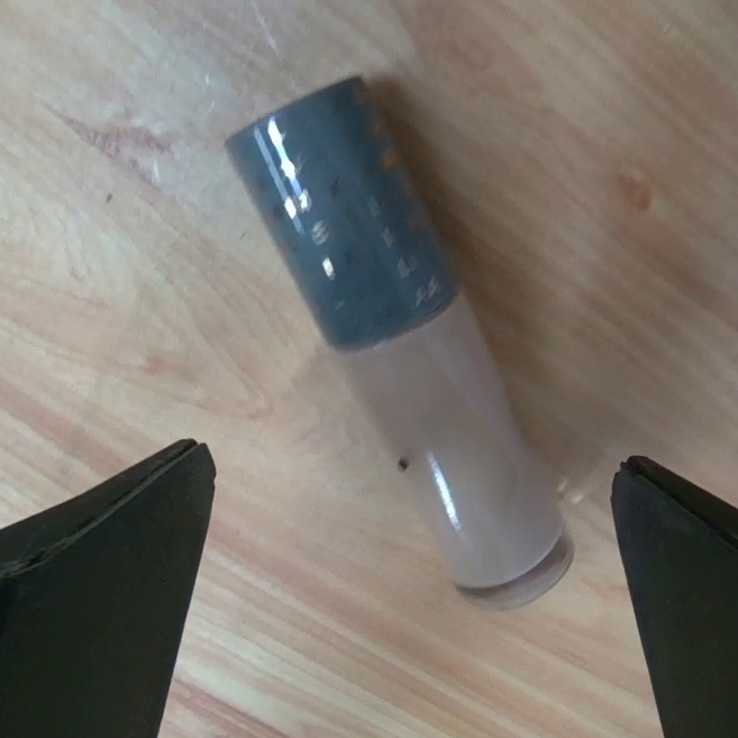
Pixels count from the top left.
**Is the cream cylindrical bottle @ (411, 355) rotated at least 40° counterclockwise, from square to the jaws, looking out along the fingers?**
no

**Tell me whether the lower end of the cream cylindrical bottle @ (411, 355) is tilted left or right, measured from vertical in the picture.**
right

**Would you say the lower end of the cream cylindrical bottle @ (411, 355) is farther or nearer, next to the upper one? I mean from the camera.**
farther

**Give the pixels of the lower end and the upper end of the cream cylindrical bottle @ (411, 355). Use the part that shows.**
(531, 600) and (289, 104)

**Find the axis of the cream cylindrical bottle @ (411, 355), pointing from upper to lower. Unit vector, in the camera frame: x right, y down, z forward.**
[0.44, 0.85, 0.30]

